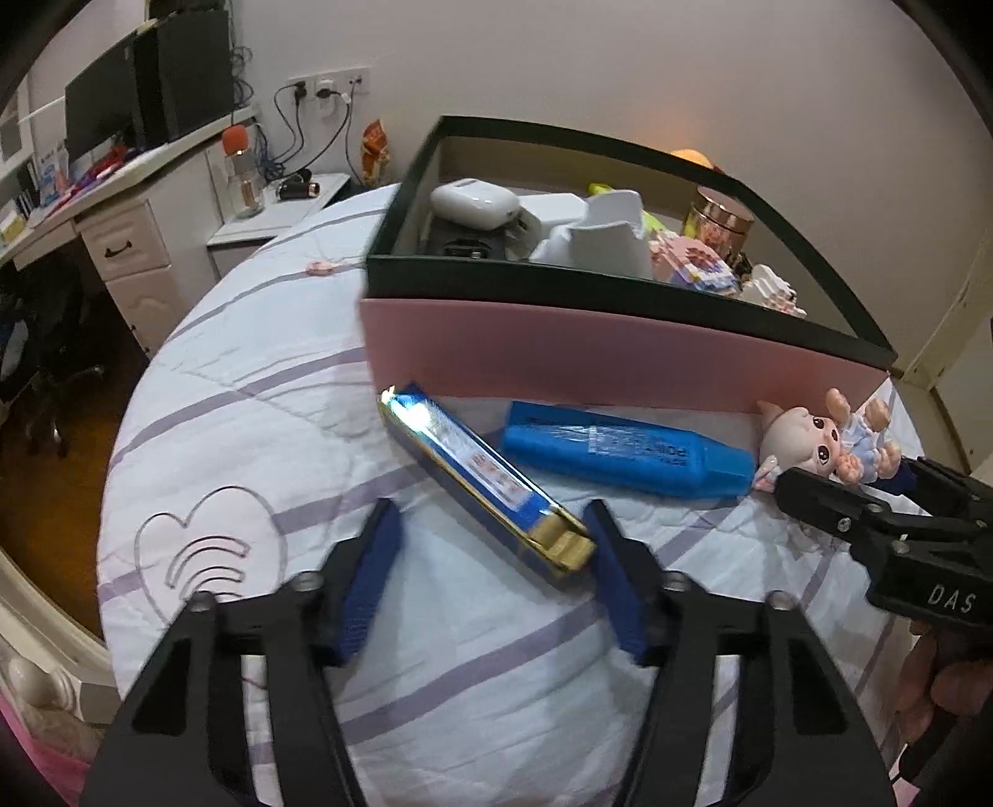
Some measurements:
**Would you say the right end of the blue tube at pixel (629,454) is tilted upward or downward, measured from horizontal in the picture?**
down

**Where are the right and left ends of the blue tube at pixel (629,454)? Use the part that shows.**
(753,480) and (505,427)

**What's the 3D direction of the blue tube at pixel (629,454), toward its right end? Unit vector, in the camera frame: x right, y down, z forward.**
(0.98, 0.21, -0.05)

